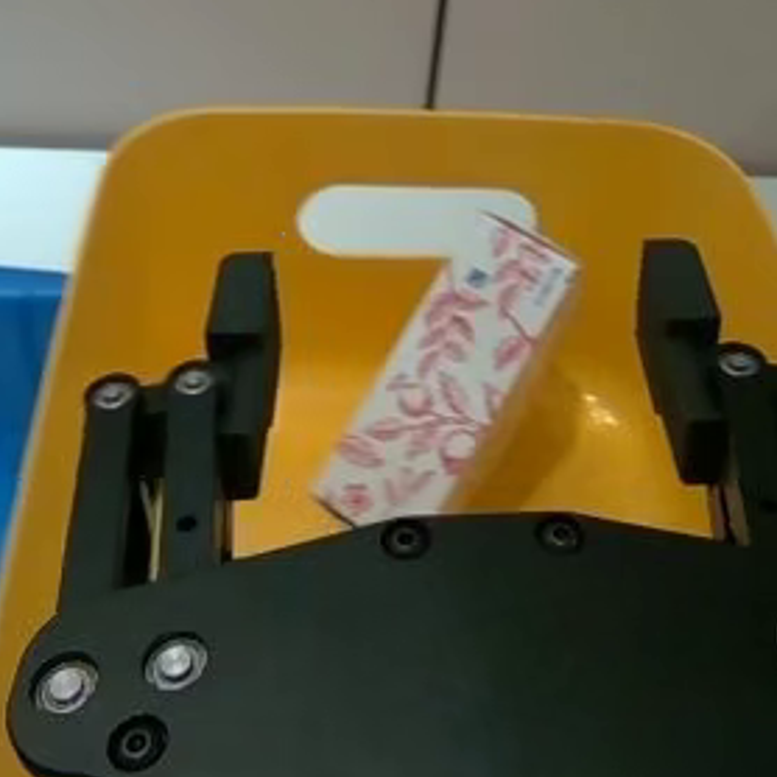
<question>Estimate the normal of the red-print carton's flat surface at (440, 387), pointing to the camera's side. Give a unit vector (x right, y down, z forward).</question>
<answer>[-0.23, -0.18, -0.96]</answer>
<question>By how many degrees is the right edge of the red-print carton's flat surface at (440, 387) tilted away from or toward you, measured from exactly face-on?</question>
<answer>toward by 11 degrees</answer>
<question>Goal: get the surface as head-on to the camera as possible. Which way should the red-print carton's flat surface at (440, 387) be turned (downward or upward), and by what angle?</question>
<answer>turn it down by 11 degrees</answer>
